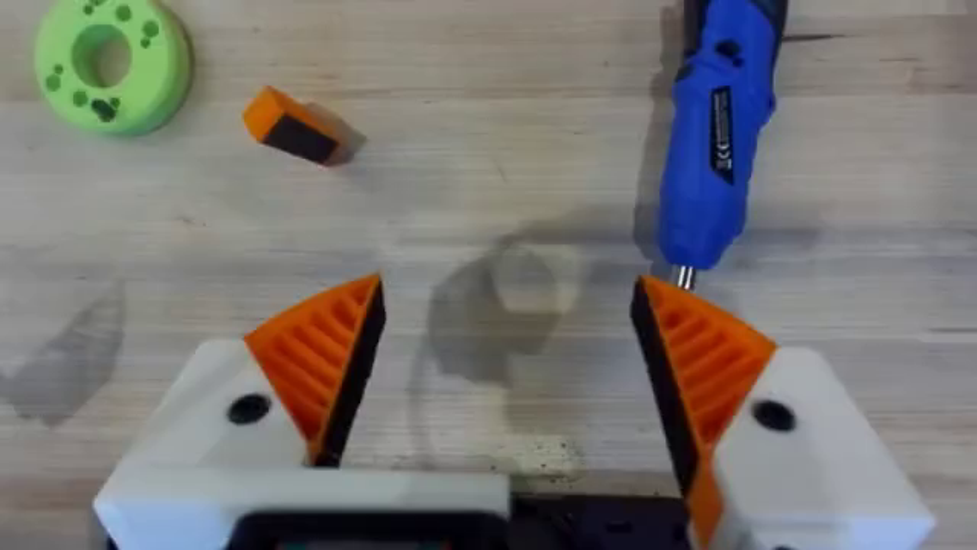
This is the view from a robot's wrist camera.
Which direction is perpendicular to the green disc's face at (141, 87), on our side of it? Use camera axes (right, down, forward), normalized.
x=-0.06, y=0.05, z=-1.00

